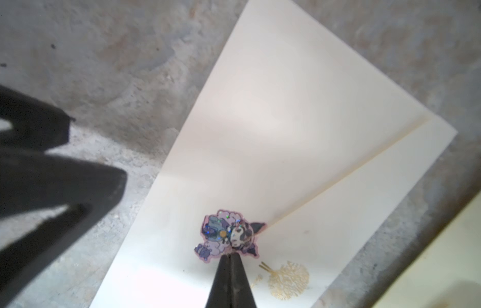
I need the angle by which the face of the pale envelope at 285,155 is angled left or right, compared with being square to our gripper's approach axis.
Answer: Left by 3 degrees
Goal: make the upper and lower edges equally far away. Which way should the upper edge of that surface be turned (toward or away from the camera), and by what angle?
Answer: Turn it away from the camera by 8 degrees
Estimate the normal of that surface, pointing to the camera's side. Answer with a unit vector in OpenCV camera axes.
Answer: [0.05, 0.12, -0.99]
